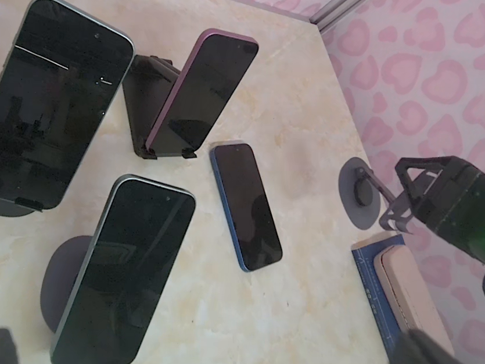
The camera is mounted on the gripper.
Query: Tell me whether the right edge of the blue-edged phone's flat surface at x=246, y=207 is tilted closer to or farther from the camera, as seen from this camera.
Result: Farther from the camera
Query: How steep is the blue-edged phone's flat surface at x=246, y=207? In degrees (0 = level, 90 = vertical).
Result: 1 degree
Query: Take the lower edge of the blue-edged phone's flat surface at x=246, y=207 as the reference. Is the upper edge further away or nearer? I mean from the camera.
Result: Further away
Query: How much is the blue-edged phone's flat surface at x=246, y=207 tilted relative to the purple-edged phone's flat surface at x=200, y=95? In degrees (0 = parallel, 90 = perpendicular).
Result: 68 degrees
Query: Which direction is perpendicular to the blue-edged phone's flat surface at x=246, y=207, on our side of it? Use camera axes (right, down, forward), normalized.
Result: x=0.65, y=-0.30, z=-0.69
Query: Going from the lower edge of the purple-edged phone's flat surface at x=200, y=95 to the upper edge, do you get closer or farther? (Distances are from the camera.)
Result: Closer
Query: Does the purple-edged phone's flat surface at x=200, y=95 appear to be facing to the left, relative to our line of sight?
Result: Nope
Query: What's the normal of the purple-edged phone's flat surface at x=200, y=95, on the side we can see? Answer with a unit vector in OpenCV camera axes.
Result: x=0.48, y=0.77, z=-0.42
